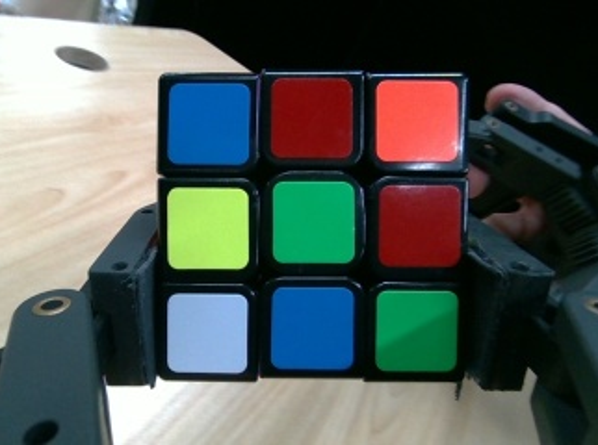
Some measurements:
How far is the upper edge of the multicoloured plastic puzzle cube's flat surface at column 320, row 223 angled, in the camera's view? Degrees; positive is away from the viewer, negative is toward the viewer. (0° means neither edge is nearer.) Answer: -2
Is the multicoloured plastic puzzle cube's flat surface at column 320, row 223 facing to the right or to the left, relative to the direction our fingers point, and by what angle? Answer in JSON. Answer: {"direction": "left", "degrees": 4}
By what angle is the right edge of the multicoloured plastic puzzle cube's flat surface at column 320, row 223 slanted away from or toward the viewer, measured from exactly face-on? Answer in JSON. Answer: {"direction": "away", "degrees": 6}
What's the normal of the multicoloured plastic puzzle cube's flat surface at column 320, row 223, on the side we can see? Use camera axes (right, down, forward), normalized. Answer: (0.05, 0.03, -1.00)
